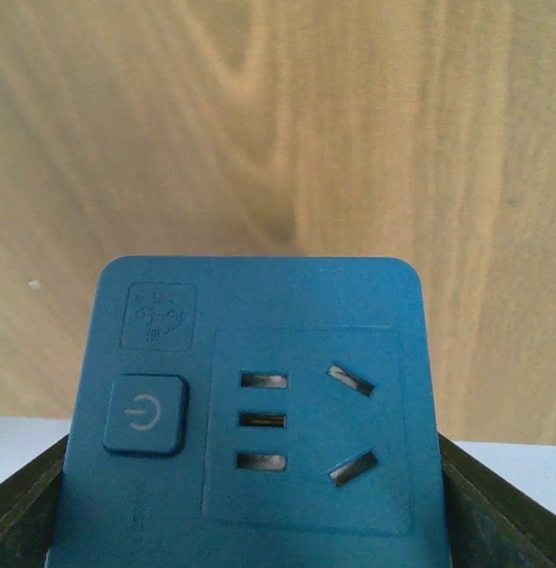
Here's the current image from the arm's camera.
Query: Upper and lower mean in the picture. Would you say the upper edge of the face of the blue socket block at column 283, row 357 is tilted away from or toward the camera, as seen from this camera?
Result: away
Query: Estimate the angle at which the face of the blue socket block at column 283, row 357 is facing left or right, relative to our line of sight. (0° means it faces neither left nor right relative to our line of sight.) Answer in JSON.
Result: {"direction": "left", "degrees": 1}
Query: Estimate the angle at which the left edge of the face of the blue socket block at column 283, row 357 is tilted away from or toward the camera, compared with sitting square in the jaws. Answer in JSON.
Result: {"direction": "away", "degrees": 4}
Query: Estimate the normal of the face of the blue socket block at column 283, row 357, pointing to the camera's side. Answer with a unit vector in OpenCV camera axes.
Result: x=-0.02, y=-0.39, z=-0.92
